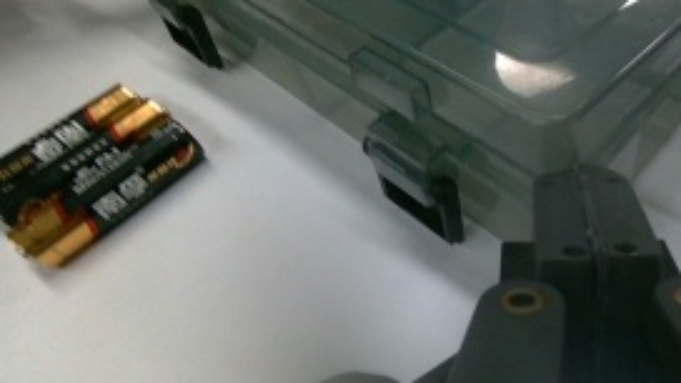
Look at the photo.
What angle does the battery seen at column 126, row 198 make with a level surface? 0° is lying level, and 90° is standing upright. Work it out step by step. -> Ends: left column 41, row 263; right column 198, row 142
Axis, right to left (right, down, forward): x=-0.70, y=0.69, z=-0.19
Up: x=-0.31, y=-0.59, z=-0.75
Result: 3°
